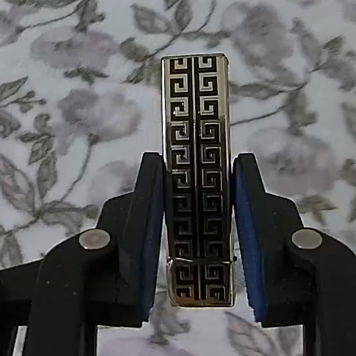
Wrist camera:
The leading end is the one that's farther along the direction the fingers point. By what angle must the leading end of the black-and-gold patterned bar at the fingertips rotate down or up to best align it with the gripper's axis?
Turn it 65° down.
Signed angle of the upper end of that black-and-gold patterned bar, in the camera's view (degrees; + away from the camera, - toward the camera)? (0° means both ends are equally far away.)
-8
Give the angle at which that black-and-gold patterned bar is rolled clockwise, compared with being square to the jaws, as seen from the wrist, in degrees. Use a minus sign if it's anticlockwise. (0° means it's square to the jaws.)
-3
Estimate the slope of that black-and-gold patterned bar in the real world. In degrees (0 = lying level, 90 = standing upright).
20°.
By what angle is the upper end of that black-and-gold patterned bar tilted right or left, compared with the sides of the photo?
2° left.
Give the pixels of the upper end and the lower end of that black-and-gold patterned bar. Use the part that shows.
(192, 55) and (202, 307)
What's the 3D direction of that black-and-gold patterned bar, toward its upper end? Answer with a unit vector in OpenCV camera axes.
[-0.04, -0.99, -0.11]
